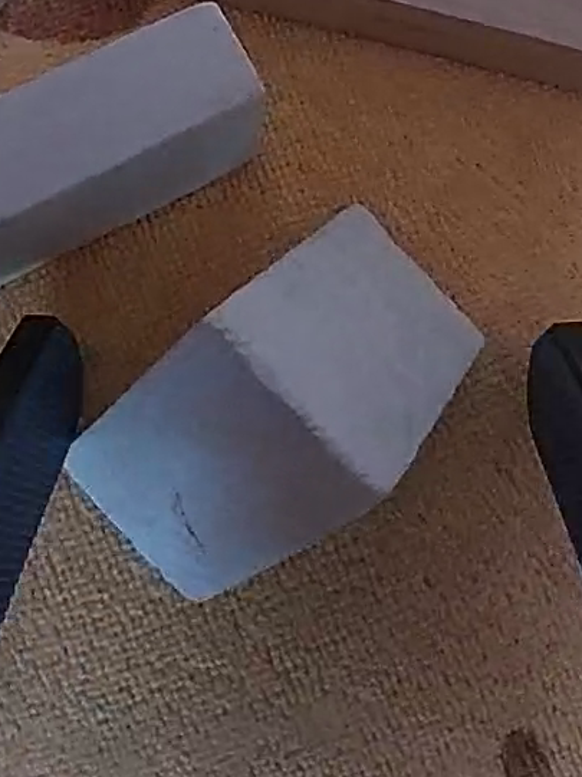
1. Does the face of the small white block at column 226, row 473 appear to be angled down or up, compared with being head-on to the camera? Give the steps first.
Normal (right, down, forward): [-0.36, 0.39, -0.85]
Result: down
